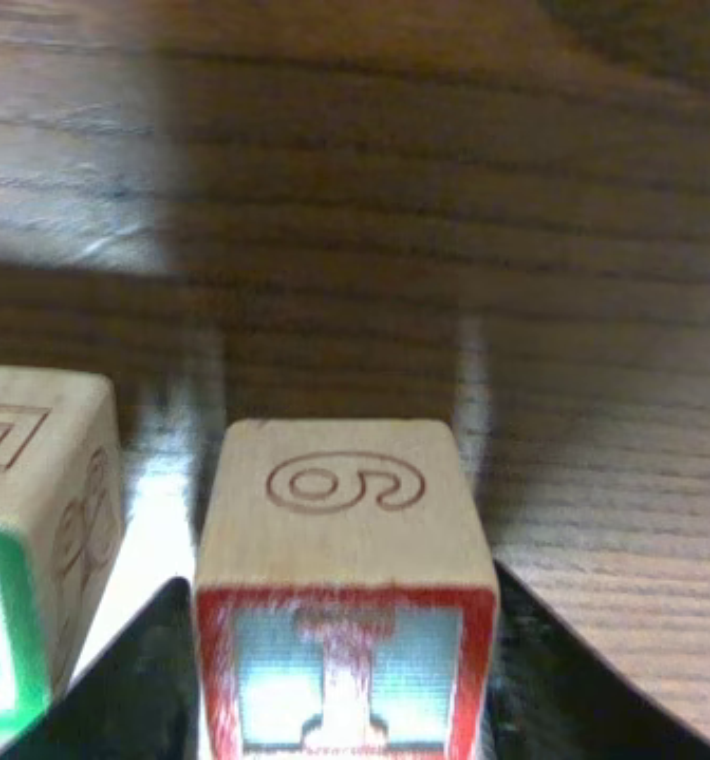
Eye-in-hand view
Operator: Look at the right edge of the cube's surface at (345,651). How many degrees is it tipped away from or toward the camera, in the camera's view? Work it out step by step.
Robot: Normal (right, down, forward): [0.09, 0.40, -0.91]
Result: Away by 6 degrees.
